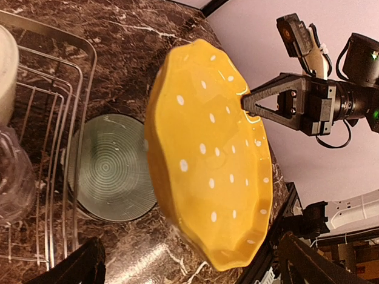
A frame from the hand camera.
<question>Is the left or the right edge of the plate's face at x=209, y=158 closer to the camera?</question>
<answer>left</answer>
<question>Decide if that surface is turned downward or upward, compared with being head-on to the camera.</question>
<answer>up</answer>
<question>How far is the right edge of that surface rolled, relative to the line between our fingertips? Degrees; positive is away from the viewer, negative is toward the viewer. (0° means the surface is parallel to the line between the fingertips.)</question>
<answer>54</answer>
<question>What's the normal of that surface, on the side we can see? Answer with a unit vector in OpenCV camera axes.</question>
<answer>x=0.80, y=-0.18, z=-0.57</answer>
